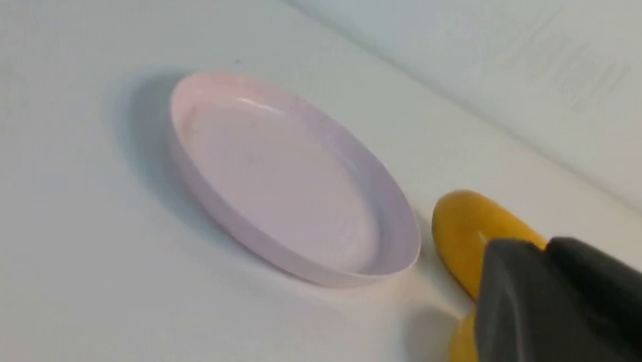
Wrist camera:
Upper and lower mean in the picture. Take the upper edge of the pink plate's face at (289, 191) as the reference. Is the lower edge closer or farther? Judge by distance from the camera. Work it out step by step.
Normal (right, down, forward): (0.53, -0.70, -0.47)
Result: closer
